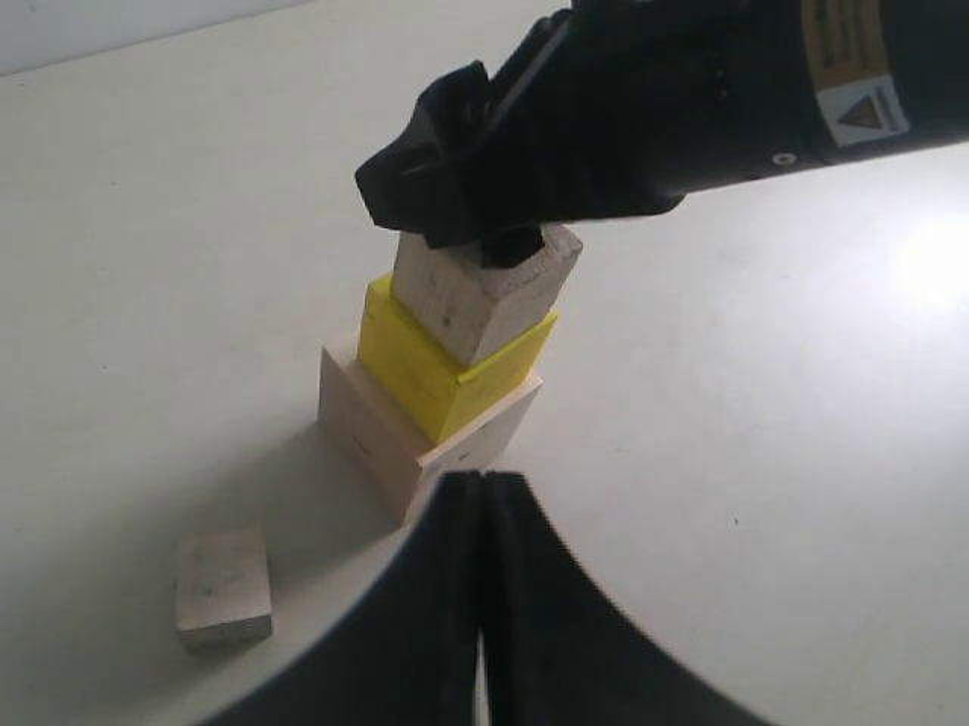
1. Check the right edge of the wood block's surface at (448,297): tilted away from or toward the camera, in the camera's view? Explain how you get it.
Normal (right, down, forward): x=-0.68, y=0.51, z=-0.53
Result: toward
